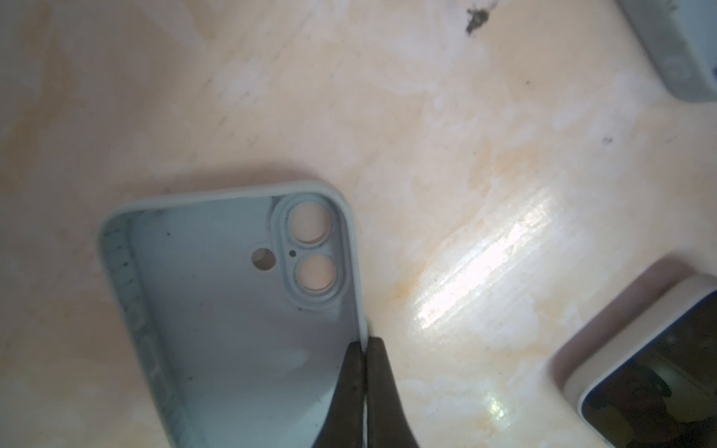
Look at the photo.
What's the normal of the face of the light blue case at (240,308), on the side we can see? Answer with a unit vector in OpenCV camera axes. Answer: x=0.03, y=0.26, z=-0.97
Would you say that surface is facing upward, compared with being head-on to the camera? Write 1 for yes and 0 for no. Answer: 0
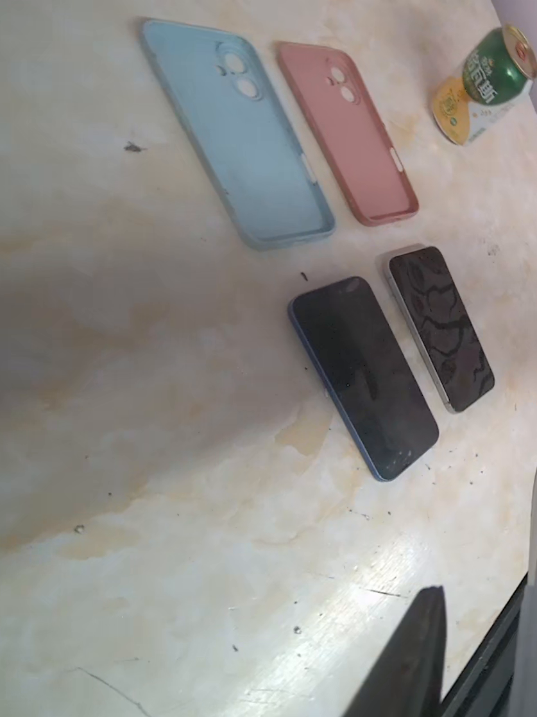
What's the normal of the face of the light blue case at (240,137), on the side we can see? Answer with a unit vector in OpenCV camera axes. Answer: x=0.36, y=-0.27, z=-0.90
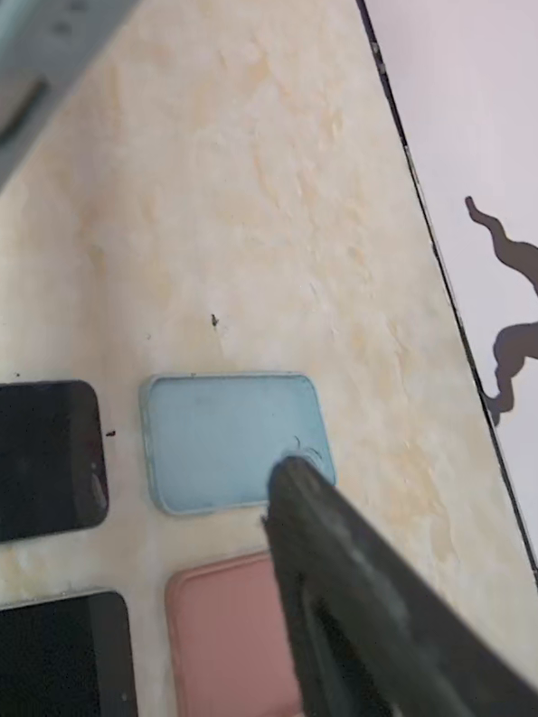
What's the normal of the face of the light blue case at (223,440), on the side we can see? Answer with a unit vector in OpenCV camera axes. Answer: x=0.69, y=-0.19, z=-0.69
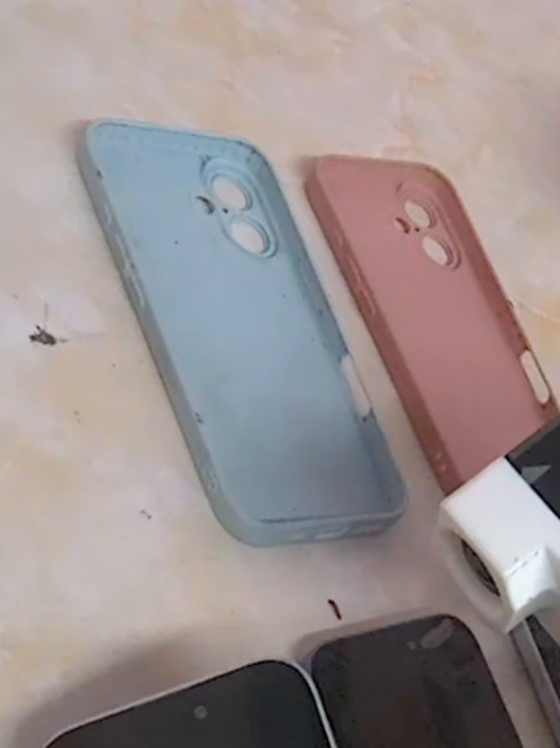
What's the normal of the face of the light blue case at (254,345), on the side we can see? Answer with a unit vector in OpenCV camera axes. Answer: x=0.47, y=-0.60, z=-0.64
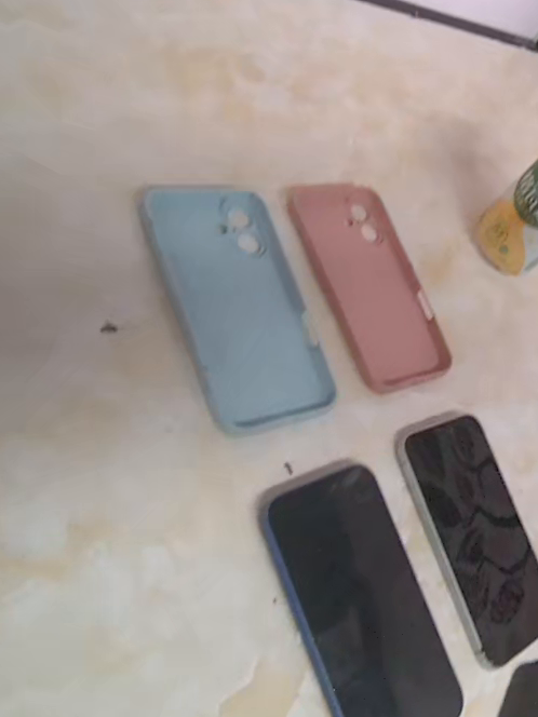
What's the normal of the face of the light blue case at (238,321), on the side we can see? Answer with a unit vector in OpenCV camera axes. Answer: x=0.41, y=-0.44, z=-0.80
